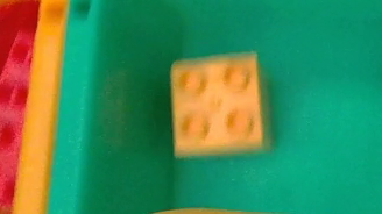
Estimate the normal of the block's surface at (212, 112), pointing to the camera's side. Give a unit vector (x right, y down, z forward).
(-0.23, -0.11, -0.97)

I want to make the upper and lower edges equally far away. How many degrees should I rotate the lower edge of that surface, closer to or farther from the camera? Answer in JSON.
{"turn": "farther", "degrees": 6}

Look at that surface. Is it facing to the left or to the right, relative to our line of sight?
Left

